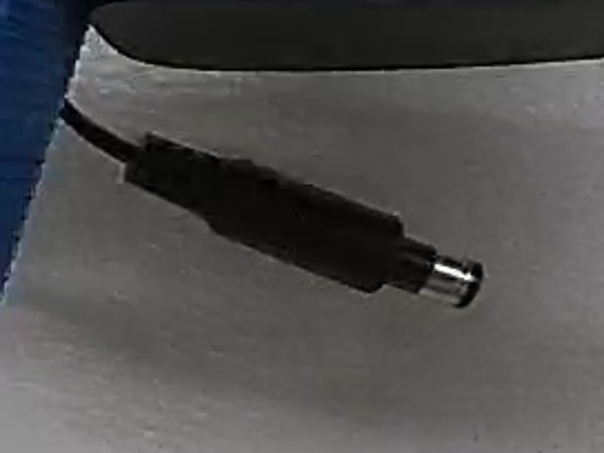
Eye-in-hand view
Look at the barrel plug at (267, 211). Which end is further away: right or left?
The left end.
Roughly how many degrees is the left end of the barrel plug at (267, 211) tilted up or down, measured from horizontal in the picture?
Up by 22°.
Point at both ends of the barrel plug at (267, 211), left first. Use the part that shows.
(59, 120) and (480, 290)
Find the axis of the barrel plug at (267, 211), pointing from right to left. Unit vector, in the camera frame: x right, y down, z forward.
(-0.89, -0.37, 0.26)
